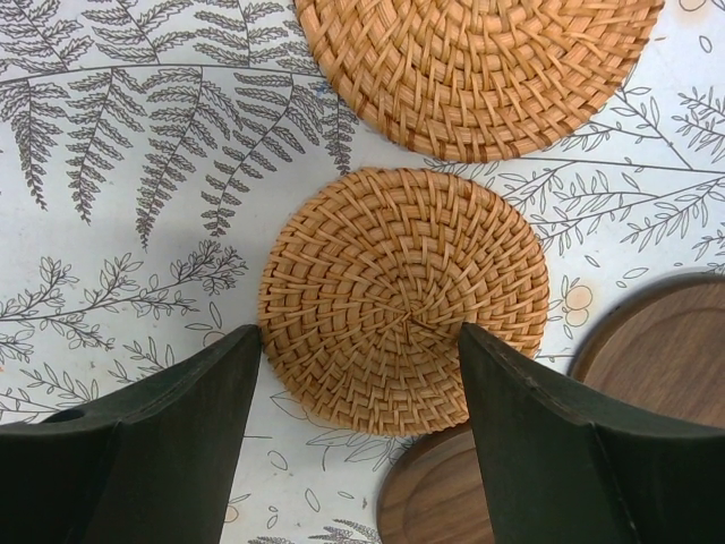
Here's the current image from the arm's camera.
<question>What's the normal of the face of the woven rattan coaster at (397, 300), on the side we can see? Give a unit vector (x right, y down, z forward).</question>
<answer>(0.07, 0.28, -0.96)</answer>
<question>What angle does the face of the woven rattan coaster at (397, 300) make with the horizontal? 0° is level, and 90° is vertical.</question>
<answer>3 degrees</answer>
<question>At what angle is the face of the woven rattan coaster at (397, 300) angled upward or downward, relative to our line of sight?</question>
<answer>down by 20 degrees</answer>
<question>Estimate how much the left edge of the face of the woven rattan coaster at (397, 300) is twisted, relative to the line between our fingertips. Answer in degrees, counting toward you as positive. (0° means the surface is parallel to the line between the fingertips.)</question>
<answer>4</answer>
